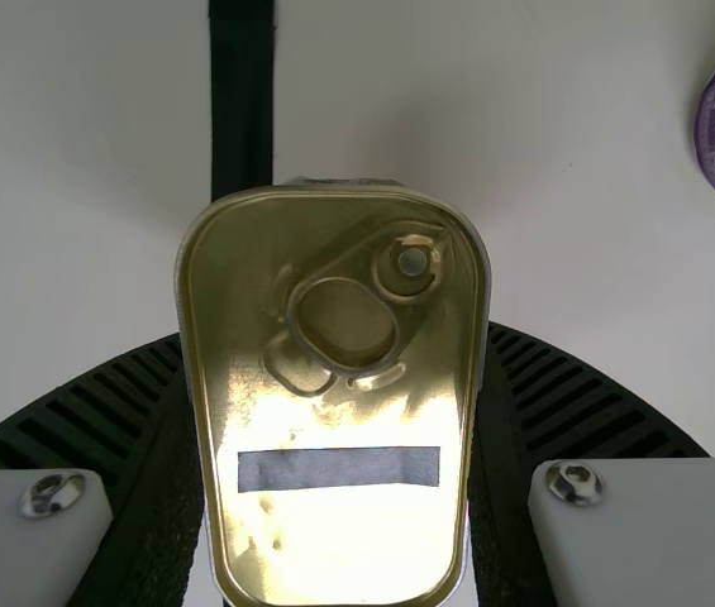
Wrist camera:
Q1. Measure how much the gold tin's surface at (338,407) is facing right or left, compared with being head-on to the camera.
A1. 0 degrees

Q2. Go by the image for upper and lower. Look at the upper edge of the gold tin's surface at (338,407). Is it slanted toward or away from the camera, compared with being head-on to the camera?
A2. Toward the camera

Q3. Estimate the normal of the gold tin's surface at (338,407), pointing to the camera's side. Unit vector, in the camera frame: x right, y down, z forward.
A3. [0.03, 0.25, -0.97]

